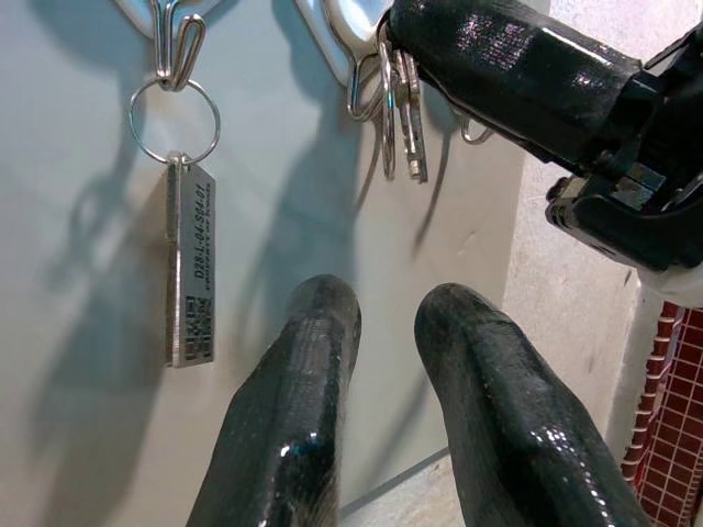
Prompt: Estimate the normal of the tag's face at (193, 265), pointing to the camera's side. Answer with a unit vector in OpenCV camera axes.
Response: (0.98, -0.08, -0.19)

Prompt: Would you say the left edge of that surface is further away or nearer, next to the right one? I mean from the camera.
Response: nearer

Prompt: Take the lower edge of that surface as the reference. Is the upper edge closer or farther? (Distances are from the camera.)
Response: farther

